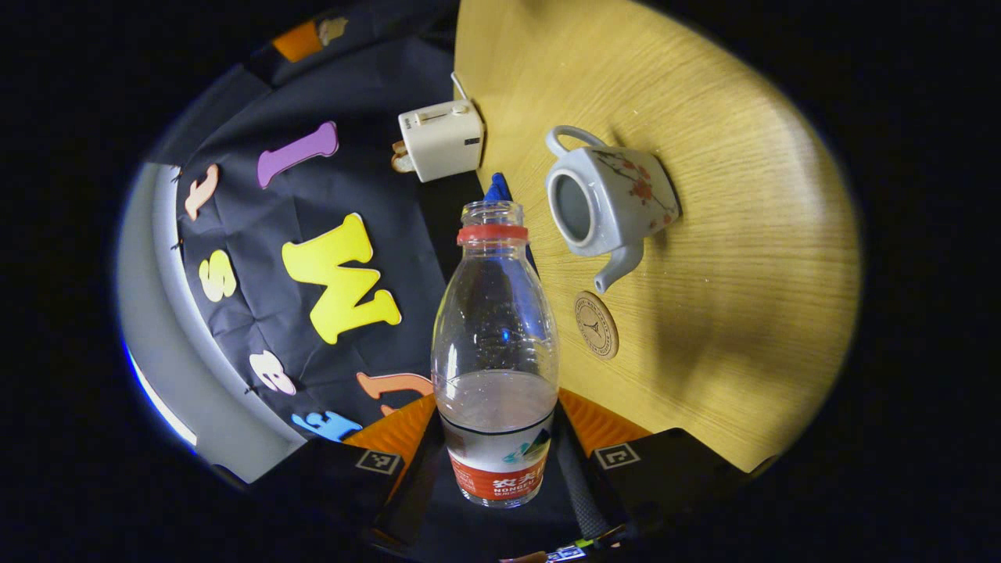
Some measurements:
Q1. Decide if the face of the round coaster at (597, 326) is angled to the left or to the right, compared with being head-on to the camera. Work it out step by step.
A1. Normal (right, down, forward): [-0.94, 0.33, -0.13]
Result: Left

